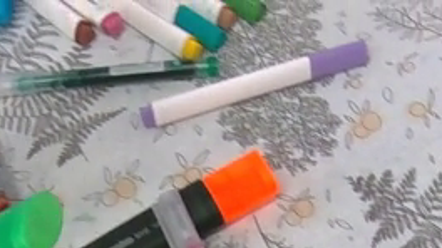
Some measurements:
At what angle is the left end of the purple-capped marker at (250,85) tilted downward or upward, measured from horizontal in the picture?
16° down
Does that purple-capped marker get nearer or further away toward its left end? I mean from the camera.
nearer
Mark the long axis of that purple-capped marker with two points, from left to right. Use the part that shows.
(141,118) and (367,51)
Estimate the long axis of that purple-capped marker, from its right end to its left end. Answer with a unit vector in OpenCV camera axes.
x=-0.96, y=0.25, z=-0.12
